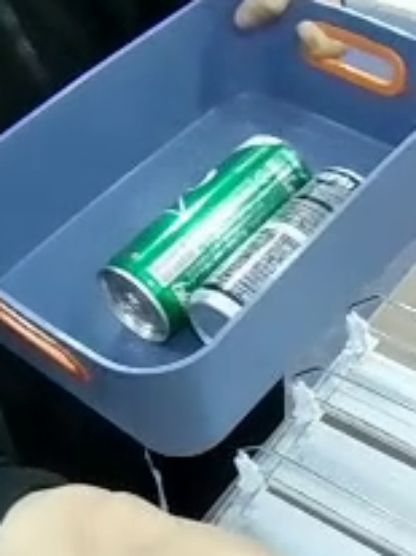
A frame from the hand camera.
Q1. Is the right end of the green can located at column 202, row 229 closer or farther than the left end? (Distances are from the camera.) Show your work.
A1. Ends: right column 289, row 144; left column 117, row 317
Axis, left to right (right, down, forward): x=0.62, y=-0.65, z=0.44
Result: farther

